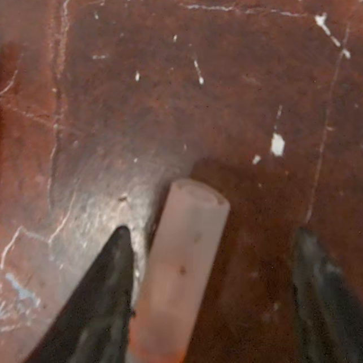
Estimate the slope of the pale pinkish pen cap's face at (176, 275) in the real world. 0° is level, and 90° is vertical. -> 6°
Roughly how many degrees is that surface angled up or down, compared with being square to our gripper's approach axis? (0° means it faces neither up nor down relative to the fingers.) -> Up by 41°
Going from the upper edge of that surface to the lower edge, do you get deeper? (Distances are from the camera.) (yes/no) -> Yes
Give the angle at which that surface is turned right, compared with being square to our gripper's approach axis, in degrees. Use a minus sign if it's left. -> -8
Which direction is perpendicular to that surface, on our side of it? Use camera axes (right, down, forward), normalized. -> x=-0.16, y=0.12, z=-0.98
